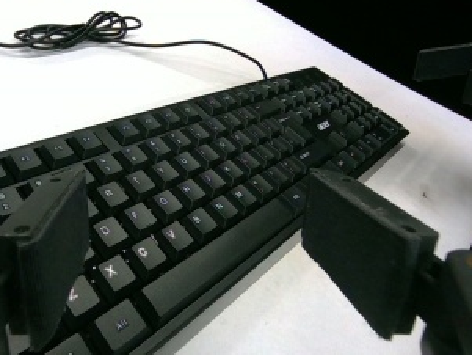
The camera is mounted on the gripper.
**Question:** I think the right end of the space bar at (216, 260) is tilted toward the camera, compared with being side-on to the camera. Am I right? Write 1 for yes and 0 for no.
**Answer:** 0

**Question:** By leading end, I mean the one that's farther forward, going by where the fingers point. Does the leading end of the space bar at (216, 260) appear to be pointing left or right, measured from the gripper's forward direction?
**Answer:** Right.

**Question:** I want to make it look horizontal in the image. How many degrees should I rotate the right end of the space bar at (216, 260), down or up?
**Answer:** Turn it 38 deg down.

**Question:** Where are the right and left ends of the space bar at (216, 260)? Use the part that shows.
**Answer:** (285, 206) and (144, 315)

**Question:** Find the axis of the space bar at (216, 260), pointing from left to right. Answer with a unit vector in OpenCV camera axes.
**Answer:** x=0.59, y=-0.34, z=0.74

